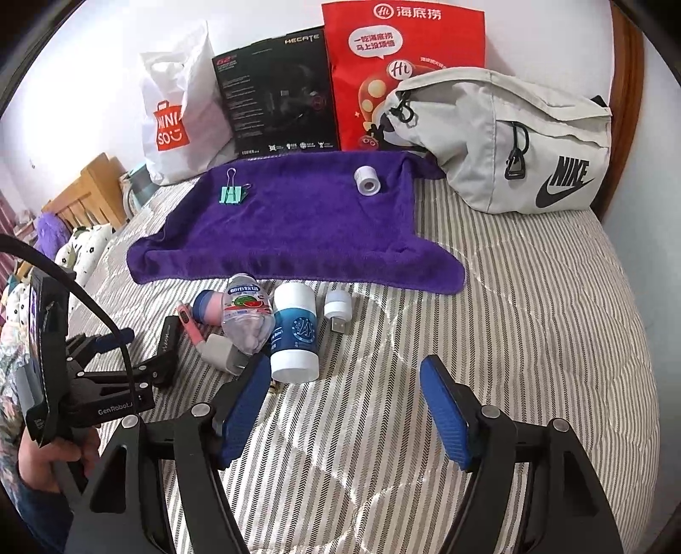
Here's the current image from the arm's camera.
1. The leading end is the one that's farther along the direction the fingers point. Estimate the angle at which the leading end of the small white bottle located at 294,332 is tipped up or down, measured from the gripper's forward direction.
up by 39°
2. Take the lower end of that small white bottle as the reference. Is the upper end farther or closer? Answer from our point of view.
farther
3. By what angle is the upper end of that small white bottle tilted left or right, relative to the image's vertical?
right by 1°
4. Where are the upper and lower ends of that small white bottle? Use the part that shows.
296,282 and 295,382
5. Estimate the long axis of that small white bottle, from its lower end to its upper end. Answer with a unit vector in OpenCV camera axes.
x=-0.07, y=-0.78, z=0.63
